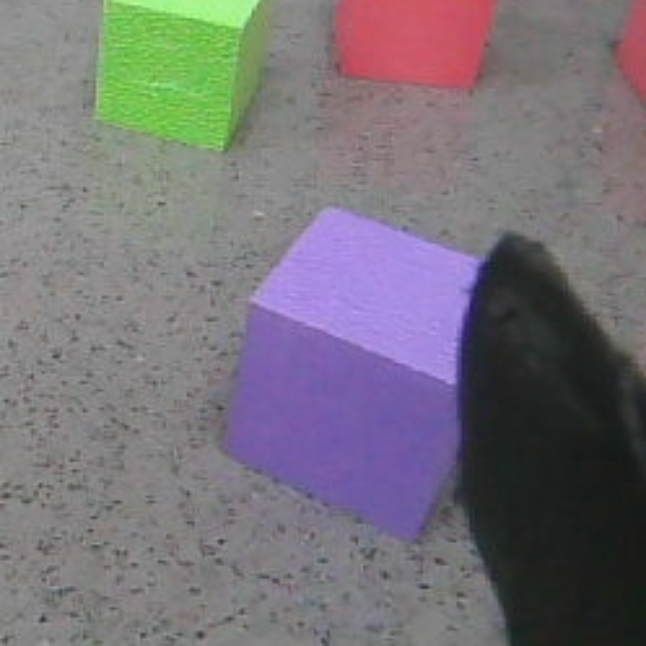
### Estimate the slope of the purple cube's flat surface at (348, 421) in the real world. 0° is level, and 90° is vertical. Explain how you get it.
Normal (right, down, forward): [-0.37, 0.53, -0.76]
Up: [0.17, -0.78, -0.61]
Result: 90°.

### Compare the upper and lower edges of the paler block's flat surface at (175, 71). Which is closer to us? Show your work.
Normal (right, down, forward): [-0.22, 0.59, -0.78]
Result: Upper.

